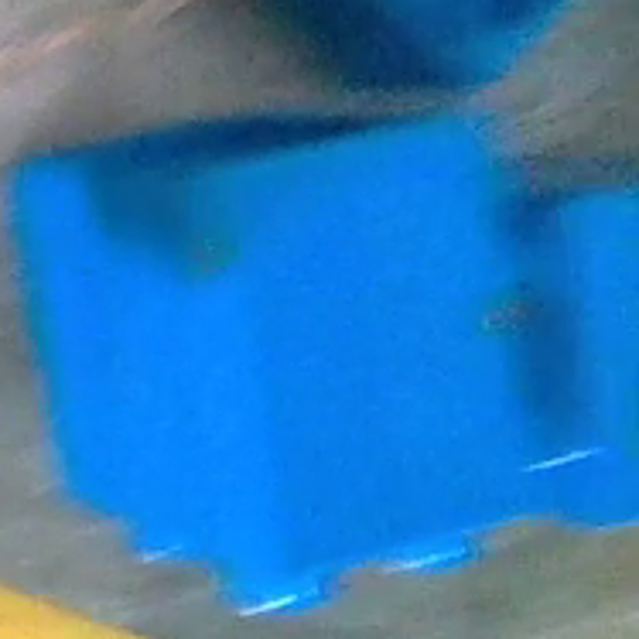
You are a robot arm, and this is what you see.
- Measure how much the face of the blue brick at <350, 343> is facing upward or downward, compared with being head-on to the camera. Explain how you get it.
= Normal (right, down, forward): x=0.63, y=0.12, z=-0.76
Result: 10 deg down
